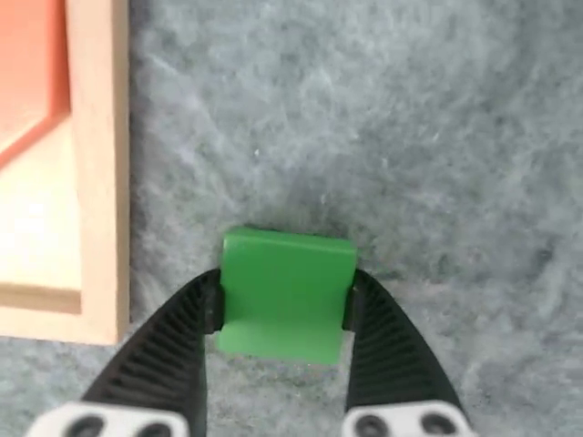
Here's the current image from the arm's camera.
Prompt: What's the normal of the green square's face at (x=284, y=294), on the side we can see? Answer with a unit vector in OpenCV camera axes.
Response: (-0.04, 0.31, -0.95)

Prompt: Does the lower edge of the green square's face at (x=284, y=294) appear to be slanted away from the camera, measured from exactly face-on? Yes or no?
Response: yes

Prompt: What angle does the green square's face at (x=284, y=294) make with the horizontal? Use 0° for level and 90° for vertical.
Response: 3 deg

